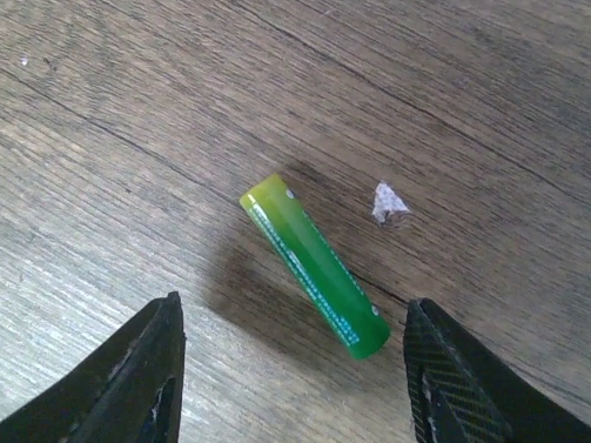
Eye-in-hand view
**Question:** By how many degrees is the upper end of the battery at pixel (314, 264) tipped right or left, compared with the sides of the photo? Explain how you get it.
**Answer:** Ends: upper (256, 184); lower (376, 351)
Result: 36° left

